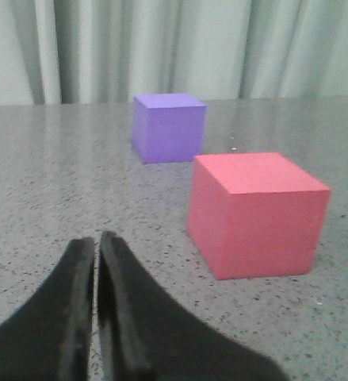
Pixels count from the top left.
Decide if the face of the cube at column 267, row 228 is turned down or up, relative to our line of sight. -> down
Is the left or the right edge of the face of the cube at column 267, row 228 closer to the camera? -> the left edge
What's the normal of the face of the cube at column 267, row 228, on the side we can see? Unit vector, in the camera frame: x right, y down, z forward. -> [0.26, 0.44, -0.86]
